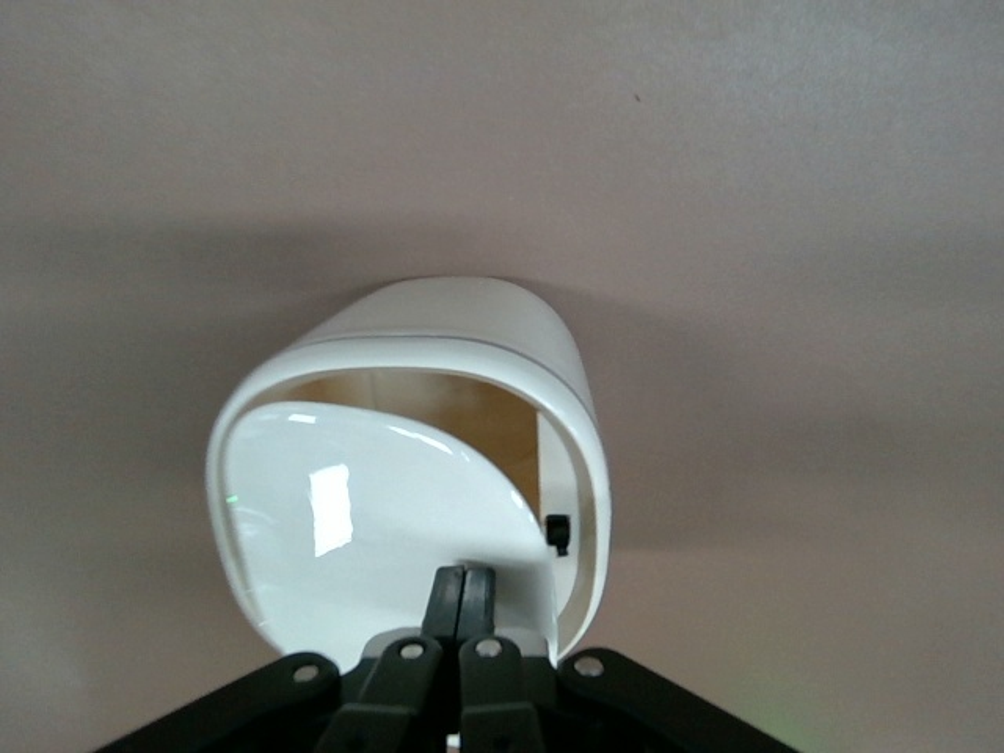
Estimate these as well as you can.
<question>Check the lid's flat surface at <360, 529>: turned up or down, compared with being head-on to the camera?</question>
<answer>Down.</answer>
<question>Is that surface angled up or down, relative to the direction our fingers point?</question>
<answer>Down.</answer>
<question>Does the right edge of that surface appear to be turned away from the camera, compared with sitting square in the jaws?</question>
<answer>No.</answer>
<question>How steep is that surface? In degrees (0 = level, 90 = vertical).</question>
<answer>6°.</answer>
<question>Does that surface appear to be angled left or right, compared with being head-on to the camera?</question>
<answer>Left.</answer>
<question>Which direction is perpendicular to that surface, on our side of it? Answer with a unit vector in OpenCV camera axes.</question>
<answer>x=-0.16, y=0.33, z=-0.93</answer>
